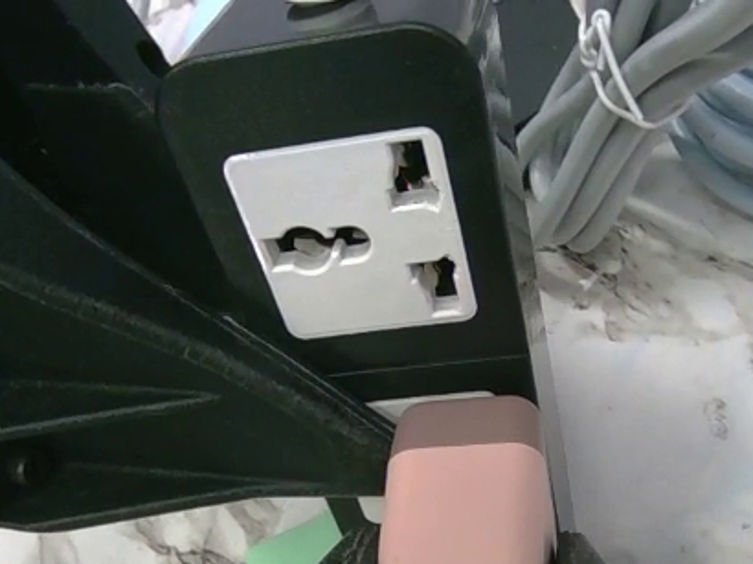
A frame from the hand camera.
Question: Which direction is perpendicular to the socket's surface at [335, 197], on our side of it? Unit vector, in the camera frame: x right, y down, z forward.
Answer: (-0.18, 0.48, -0.86)

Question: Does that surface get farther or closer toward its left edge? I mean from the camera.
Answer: farther

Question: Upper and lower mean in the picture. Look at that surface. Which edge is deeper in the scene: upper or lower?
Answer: the lower edge

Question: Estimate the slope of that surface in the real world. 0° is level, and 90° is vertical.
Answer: 58°

